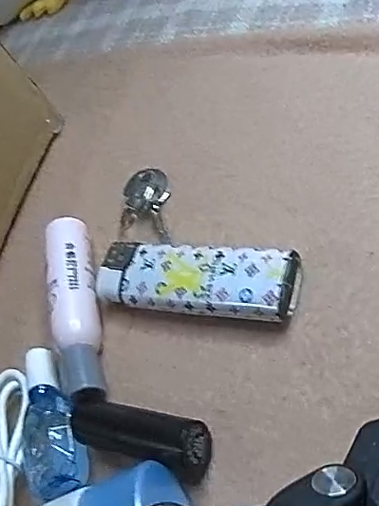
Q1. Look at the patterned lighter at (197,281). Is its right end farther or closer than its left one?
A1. Closer.

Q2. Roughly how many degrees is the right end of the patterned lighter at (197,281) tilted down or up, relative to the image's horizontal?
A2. Down by 5°.

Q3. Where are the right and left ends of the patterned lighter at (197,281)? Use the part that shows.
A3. (300,288) and (96,272)

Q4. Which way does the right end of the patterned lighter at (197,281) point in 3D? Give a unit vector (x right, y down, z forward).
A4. [0.79, 0.03, -0.61]

